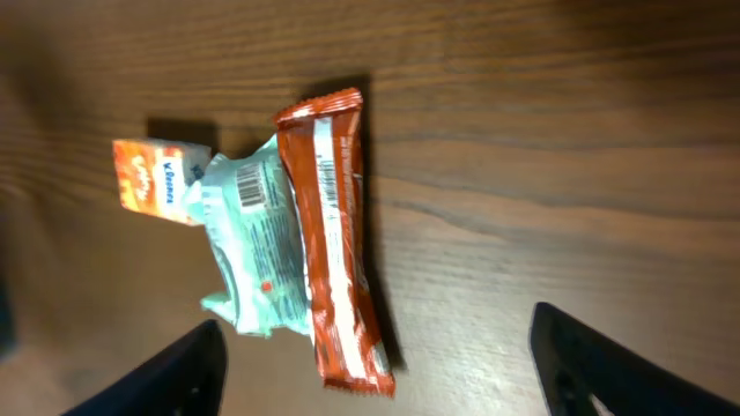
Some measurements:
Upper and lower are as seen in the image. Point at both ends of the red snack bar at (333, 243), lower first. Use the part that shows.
(354, 402) and (313, 93)
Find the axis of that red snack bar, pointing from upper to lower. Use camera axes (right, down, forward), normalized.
x=0.12, y=0.98, z=0.14
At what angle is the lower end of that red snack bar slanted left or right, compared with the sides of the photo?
right by 8°
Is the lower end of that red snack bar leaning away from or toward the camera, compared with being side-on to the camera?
away from the camera
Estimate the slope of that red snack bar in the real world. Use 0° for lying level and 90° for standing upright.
2°
